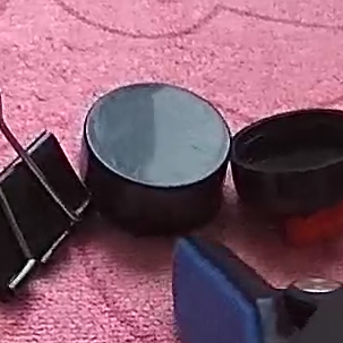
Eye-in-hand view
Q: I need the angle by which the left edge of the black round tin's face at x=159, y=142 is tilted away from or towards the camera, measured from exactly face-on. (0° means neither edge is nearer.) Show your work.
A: Normal (right, down, forward): [0.13, -0.65, -0.75]
Result: Towards the camera by 9 degrees
